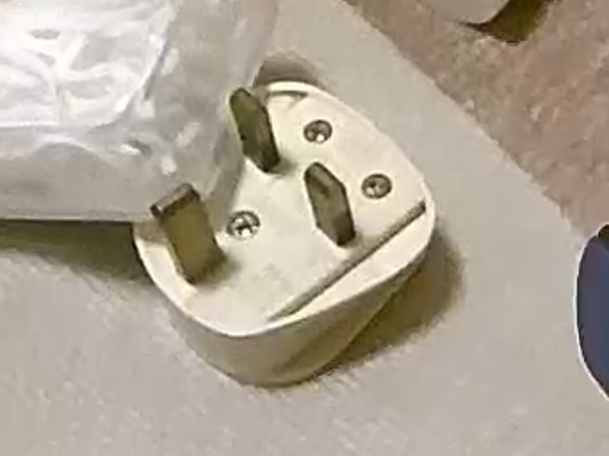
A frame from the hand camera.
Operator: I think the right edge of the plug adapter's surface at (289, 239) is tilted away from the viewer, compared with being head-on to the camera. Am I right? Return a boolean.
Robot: False
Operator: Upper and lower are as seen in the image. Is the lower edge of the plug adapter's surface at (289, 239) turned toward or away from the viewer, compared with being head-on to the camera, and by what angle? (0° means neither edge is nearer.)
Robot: Toward by 29 degrees
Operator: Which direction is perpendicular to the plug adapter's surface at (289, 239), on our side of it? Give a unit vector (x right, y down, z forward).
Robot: (-0.13, -0.49, -0.87)
